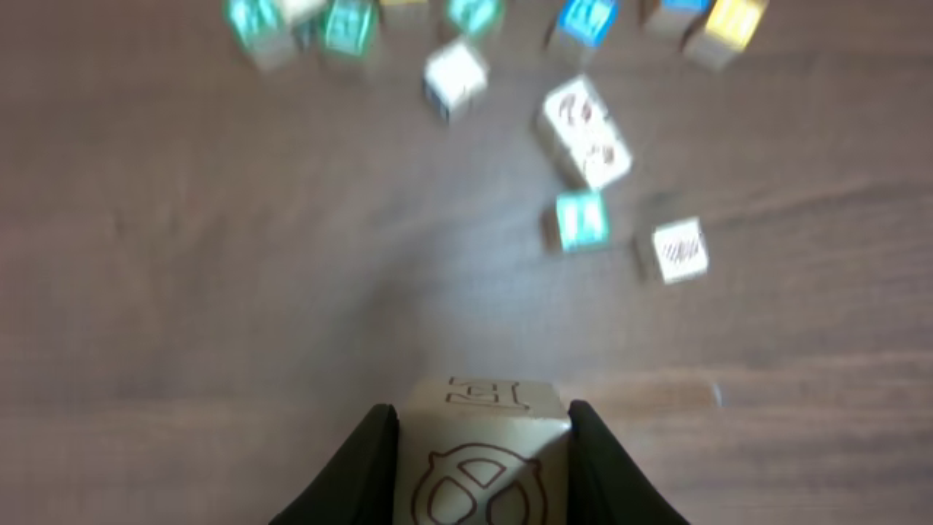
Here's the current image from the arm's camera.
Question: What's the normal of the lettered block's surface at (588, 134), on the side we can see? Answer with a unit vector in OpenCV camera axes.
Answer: x=0.02, y=-0.04, z=-1.00

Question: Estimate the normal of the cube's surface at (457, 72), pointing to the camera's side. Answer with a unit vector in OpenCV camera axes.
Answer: x=0.07, y=0.04, z=-1.00

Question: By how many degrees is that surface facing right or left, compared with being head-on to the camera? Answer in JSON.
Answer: {"direction": "right", "degrees": 3}

